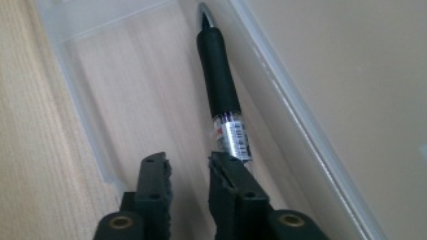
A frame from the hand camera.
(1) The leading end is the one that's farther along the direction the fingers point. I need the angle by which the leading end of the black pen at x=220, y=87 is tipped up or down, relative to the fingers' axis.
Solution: 62 deg up.
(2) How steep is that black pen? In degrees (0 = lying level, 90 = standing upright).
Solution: 2 deg.
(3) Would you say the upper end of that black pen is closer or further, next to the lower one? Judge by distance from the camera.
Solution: Further.
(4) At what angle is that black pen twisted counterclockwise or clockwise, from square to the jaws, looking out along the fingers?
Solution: 11 deg counterclockwise.
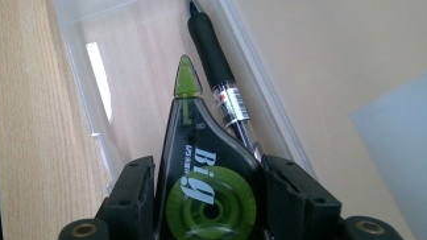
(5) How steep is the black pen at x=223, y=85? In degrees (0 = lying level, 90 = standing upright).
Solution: 1 deg.
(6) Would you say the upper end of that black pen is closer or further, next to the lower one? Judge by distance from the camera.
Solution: Further.
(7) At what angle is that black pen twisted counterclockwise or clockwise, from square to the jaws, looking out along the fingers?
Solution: 22 deg counterclockwise.
